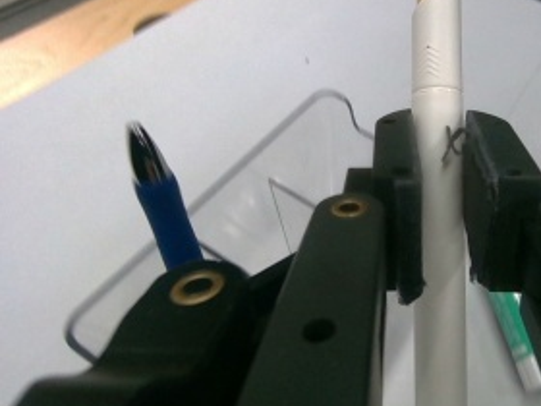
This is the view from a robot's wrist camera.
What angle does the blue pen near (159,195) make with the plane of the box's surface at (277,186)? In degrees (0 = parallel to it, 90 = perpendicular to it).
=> 61°
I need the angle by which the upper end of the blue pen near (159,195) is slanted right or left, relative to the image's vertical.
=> 20° left
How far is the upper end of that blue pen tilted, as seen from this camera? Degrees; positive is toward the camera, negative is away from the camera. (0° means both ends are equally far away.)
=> 23
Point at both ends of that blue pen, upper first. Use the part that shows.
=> (133,122) and (185,264)
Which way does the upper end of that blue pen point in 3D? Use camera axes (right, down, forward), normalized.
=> [-0.19, -0.87, -0.45]
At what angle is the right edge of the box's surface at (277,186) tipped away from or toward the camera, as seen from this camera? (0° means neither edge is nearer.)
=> 10° toward
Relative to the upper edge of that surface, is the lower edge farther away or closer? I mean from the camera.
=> closer
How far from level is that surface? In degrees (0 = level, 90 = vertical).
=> 0°
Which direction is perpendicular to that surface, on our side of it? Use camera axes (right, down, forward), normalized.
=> [-0.16, -0.54, -0.83]
